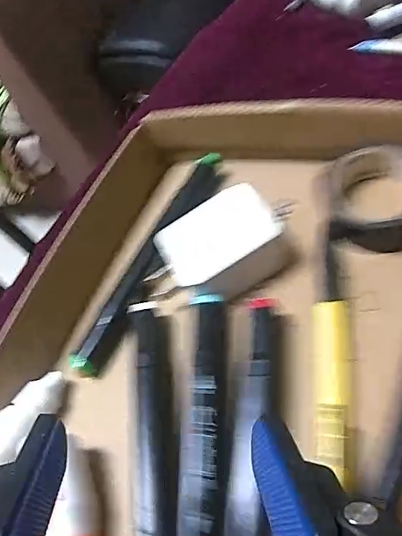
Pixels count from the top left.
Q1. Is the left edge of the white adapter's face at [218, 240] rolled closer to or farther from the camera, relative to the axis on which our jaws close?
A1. Farther from the camera.

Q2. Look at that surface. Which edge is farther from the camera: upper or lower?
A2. The upper edge.

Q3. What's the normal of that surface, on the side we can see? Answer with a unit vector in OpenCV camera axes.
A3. (-0.37, -0.54, -0.75)

